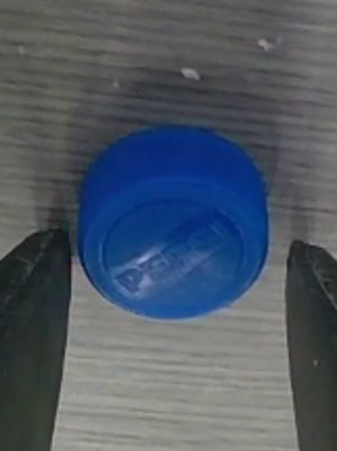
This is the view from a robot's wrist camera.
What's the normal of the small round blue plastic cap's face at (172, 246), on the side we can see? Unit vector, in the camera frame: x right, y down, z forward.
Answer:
(0.03, 0.51, -0.86)
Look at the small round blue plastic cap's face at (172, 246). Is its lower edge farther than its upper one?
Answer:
yes
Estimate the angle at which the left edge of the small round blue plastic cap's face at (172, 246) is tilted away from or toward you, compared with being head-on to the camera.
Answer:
toward by 2°
